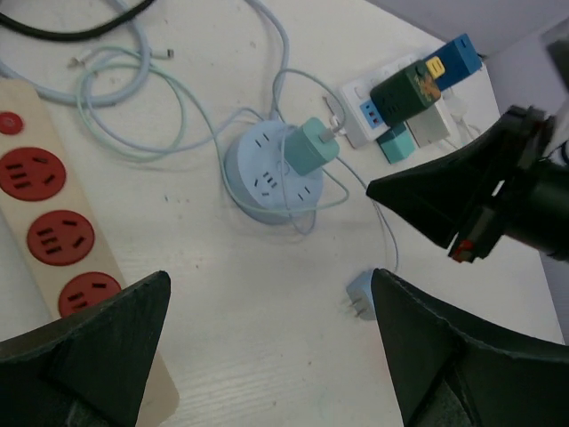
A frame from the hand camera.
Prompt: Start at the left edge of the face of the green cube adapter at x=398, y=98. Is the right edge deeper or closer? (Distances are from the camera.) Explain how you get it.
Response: Normal (right, down, forward): [-0.62, 0.50, -0.61]
Result: Closer

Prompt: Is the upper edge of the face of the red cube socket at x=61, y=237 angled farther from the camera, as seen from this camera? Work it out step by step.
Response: Normal (right, down, forward): [0.58, -0.26, -0.77]
Result: Yes

